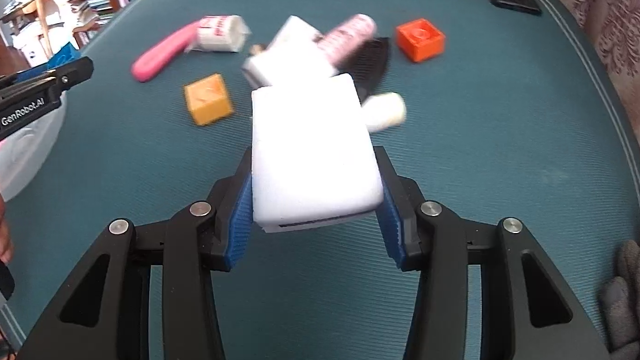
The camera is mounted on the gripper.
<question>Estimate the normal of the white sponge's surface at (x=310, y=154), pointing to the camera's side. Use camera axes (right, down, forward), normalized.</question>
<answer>(-0.06, -0.31, -0.95)</answer>
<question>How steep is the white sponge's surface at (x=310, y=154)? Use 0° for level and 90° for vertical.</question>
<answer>10°</answer>
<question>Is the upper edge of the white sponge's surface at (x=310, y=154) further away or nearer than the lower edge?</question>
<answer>further away</answer>
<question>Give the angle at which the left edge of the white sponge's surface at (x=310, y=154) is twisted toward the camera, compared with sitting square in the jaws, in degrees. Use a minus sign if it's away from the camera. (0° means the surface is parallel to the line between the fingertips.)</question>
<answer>-5</answer>
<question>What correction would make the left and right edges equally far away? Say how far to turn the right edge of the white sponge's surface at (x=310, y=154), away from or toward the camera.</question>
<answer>turn it away from the camera by 6°</answer>
